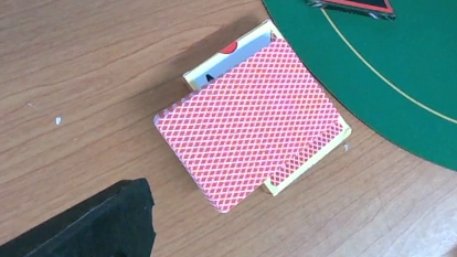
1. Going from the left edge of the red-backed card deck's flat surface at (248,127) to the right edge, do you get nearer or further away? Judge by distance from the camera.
further away
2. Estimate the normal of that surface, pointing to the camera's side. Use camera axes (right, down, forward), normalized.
(0.10, -0.07, -0.99)
